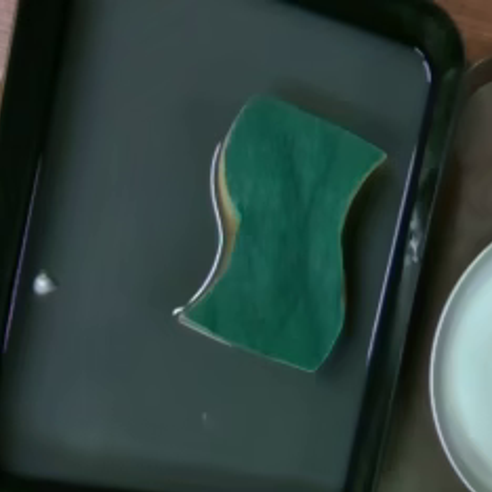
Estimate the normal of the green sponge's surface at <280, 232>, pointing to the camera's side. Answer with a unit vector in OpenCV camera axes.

(0.02, -0.09, -1.00)

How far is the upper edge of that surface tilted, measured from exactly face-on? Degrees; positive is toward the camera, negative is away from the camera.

-6

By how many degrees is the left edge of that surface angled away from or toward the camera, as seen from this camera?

4 degrees toward

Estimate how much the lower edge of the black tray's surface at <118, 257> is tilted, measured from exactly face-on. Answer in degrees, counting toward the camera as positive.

3

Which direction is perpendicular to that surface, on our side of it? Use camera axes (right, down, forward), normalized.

(-0.02, -0.08, -1.00)

